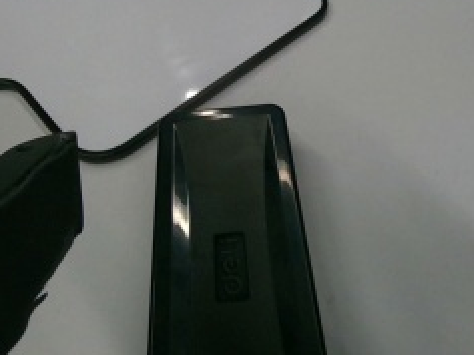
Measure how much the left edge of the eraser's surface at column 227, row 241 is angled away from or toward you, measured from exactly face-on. 5° away.
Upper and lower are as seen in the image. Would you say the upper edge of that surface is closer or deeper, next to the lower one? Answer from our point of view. Deeper.
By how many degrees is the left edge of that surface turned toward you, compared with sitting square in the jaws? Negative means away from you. -3
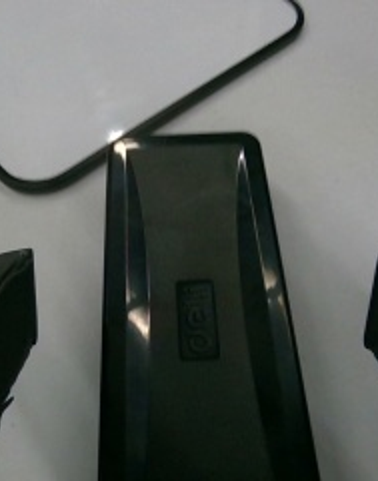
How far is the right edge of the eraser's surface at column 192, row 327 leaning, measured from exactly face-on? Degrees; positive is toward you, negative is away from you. -2
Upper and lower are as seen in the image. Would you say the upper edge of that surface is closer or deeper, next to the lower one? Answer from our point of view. Deeper.
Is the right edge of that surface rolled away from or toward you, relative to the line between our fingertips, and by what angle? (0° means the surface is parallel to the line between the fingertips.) 3° toward.
